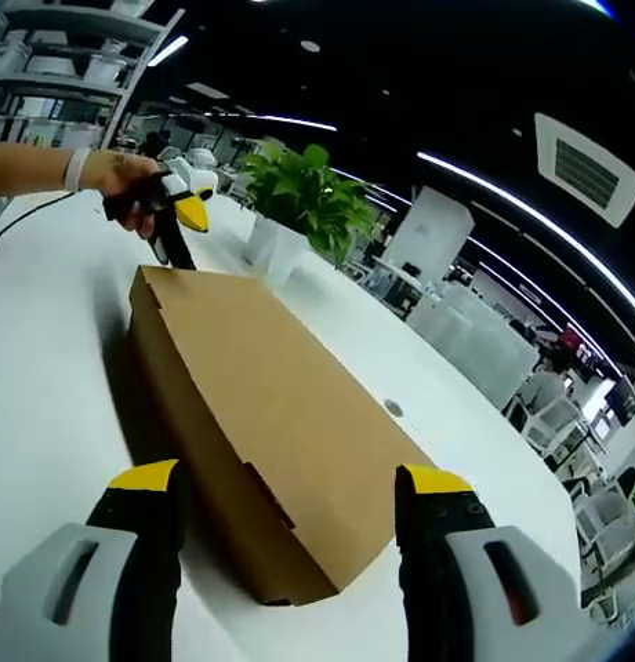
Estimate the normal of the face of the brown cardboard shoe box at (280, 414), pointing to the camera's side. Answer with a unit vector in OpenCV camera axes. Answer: x=0.49, y=-0.79, z=-0.37
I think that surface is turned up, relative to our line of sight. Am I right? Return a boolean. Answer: true
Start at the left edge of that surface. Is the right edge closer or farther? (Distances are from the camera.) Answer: farther
